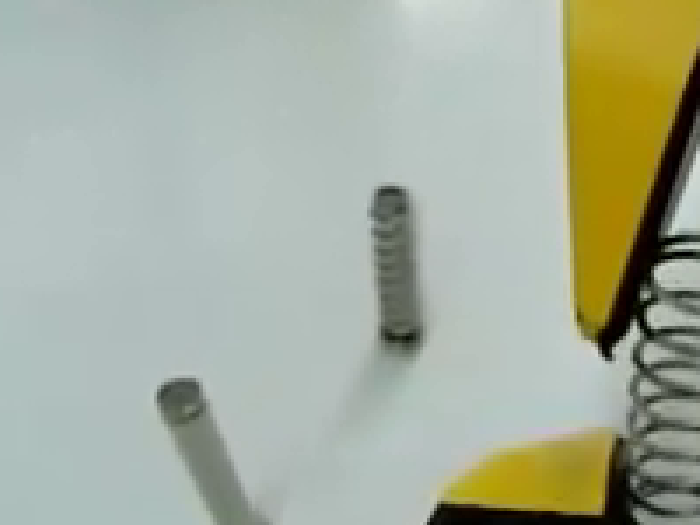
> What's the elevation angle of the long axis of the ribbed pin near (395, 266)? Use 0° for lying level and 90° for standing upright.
89°.
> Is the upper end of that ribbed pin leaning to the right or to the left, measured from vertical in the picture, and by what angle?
To the left by 5°.
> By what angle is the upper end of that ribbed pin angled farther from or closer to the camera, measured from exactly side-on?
Closer to the camera by 38°.
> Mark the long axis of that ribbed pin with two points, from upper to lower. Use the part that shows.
(389, 186) and (403, 345)
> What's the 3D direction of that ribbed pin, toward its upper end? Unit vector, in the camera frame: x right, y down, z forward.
[-0.09, -0.79, -0.61]
